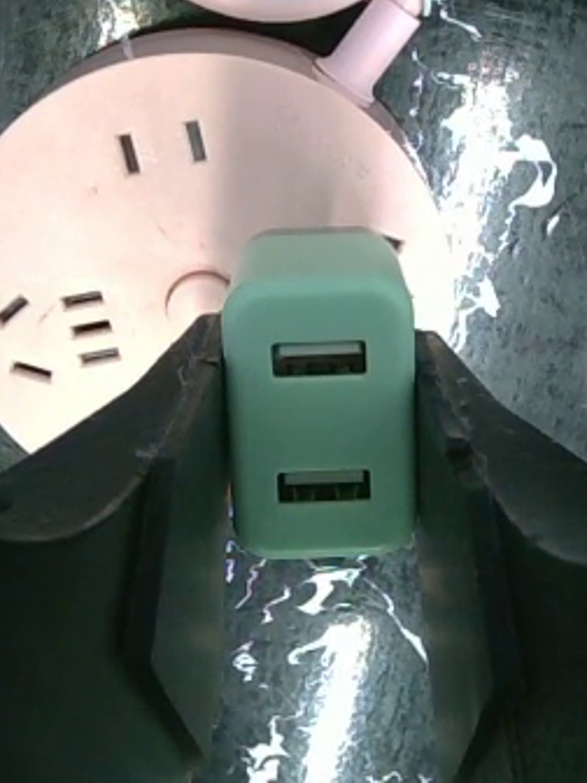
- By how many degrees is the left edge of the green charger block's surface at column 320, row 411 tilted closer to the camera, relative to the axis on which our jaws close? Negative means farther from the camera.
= -1
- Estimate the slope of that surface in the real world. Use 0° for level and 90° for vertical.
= 15 deg
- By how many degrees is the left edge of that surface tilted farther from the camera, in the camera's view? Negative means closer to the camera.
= 2
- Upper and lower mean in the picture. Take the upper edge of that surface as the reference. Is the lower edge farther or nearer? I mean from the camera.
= farther
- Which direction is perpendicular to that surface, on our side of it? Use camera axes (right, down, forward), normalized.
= (-0.05, 0.26, -0.96)
